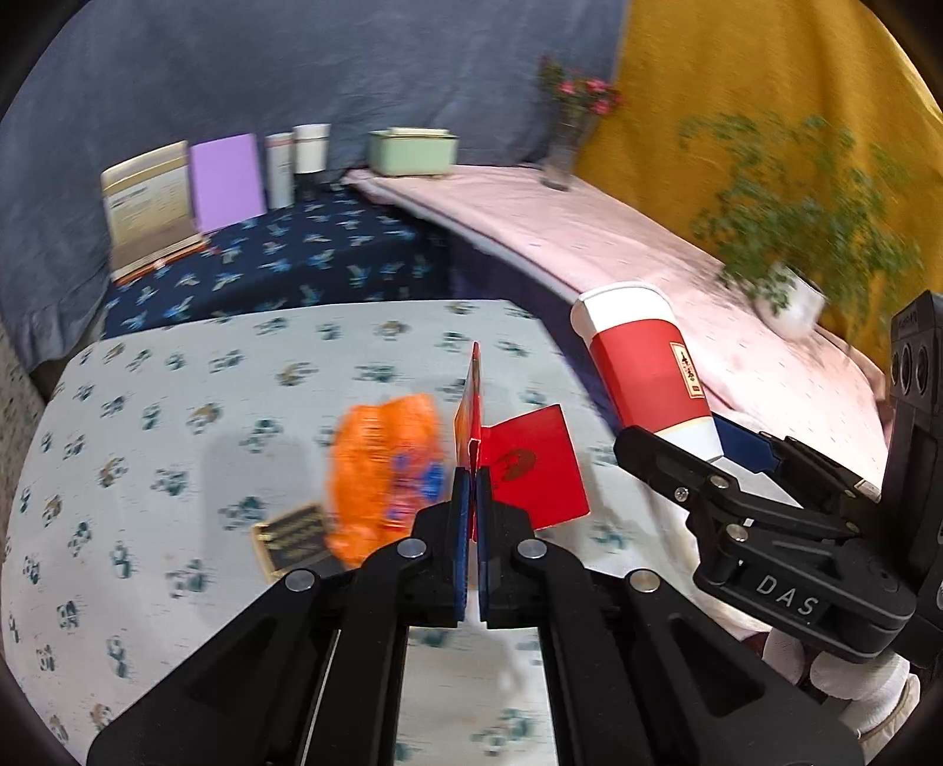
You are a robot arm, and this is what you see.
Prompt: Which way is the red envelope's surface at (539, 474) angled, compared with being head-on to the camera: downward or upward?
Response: Up.

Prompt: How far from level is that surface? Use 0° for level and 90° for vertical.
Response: 22°.

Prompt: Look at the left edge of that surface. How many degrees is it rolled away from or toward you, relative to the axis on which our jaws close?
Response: Away by 14°.

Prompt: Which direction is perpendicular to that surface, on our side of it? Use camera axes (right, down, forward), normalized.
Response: [-0.23, -0.69, -0.69]

